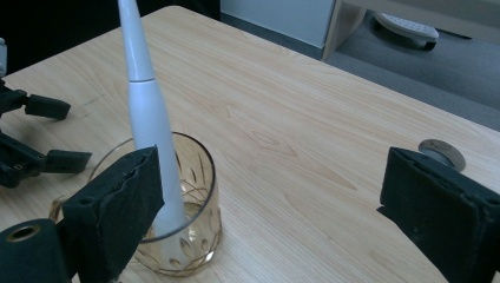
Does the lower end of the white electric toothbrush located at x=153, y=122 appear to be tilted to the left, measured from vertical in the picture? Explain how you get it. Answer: Ends: lower x=182, y=228; upper x=121, y=0
Result: no
